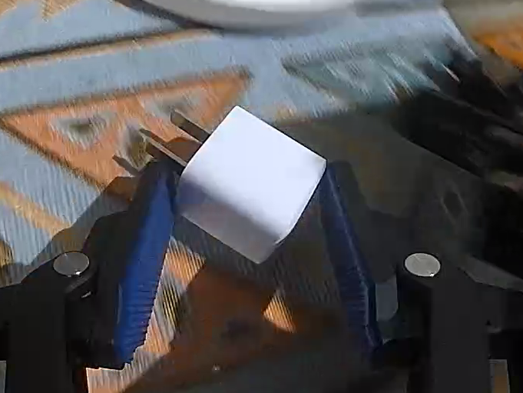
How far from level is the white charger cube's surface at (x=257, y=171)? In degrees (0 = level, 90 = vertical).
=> 3°
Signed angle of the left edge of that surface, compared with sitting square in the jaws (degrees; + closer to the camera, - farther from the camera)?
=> 9
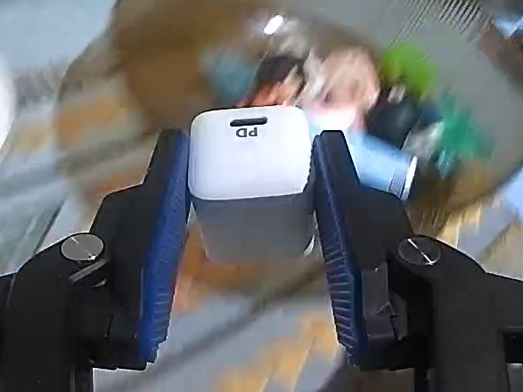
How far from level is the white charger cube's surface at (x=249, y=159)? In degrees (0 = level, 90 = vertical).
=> 20°
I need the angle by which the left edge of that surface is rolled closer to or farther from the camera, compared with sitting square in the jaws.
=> 3° farther from the camera
